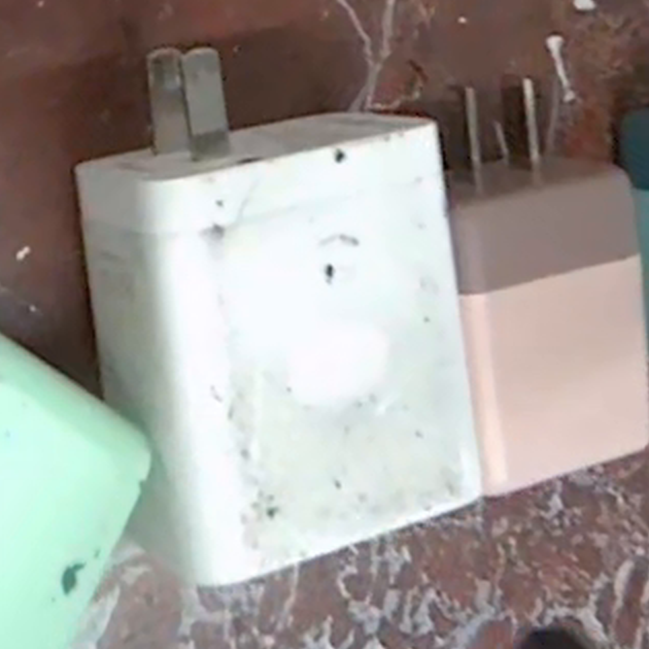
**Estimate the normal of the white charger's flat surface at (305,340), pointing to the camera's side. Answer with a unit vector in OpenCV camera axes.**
(0.58, 0.15, -0.80)

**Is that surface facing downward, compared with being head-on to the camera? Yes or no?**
yes

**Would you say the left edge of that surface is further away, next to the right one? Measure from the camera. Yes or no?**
no

